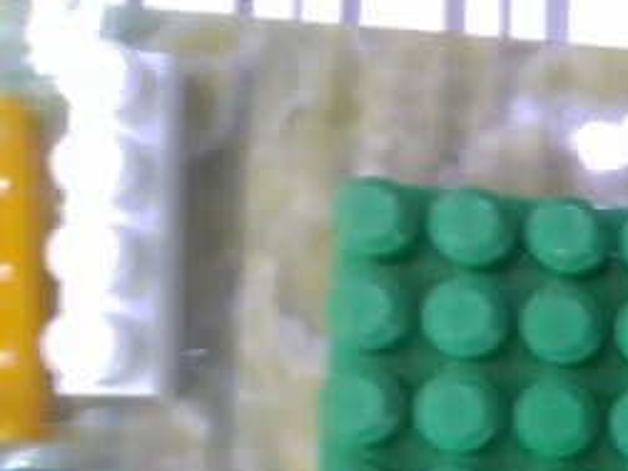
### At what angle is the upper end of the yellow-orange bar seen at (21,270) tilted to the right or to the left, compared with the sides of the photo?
1° left

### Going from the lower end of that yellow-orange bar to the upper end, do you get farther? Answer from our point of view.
yes

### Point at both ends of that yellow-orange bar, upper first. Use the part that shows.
(20,97) and (23,440)

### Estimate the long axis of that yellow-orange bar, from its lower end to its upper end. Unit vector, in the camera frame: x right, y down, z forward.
x=-0.02, y=-0.96, z=0.28

